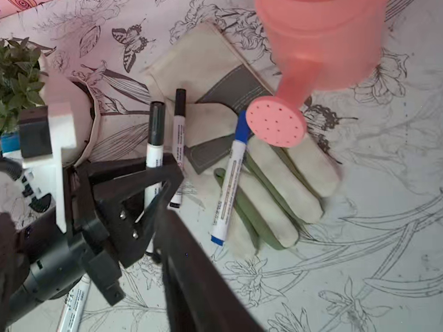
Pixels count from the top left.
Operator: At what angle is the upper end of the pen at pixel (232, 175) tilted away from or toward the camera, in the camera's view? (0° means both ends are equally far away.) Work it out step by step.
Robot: Ends: upper (247, 111); lower (216, 244)
Axis, lower to upper (right, down, forward): [0.30, -0.95, 0.14]
Result: away from the camera by 7 deg
